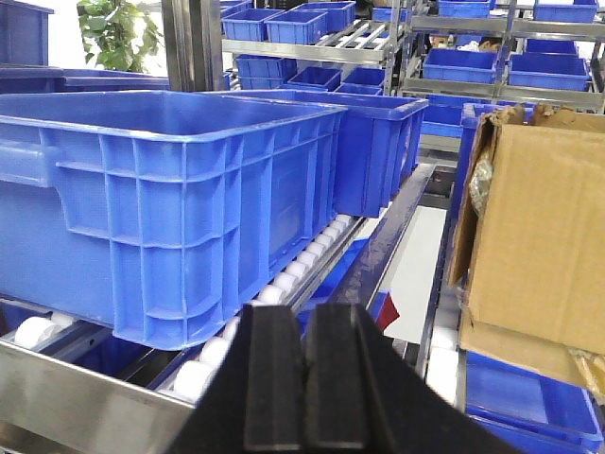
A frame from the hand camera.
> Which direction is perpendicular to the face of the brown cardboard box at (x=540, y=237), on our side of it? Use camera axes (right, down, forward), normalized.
x=-0.43, y=0.22, z=-0.87
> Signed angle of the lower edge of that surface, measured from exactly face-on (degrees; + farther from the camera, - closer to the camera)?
14
